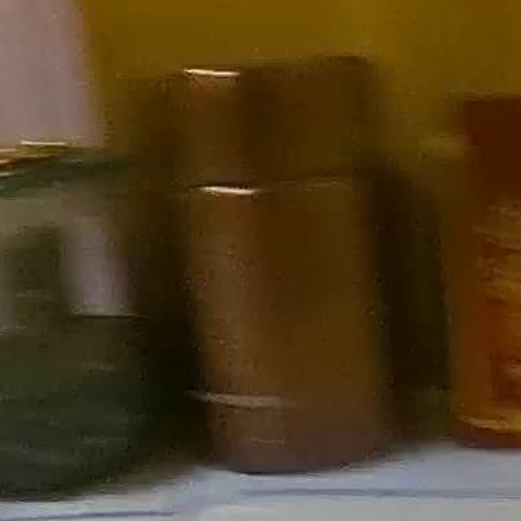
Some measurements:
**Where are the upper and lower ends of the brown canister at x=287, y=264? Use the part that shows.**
x=263, y=62 and x=308, y=469

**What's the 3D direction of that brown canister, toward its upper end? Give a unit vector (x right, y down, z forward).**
(-0.10, -0.99, -0.10)

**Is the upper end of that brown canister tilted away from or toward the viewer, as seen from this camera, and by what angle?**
6° toward

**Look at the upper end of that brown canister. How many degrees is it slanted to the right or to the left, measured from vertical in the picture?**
6° left

